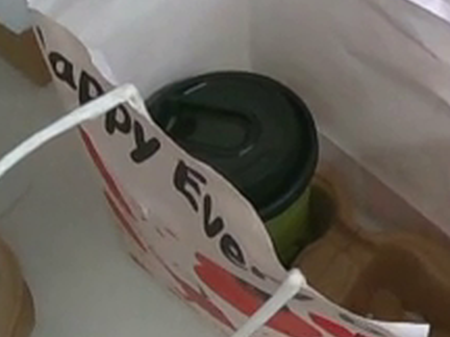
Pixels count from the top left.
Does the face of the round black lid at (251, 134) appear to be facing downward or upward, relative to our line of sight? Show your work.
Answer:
Normal (right, down, forward): (-0.14, -0.47, -0.87)
Result: Up.
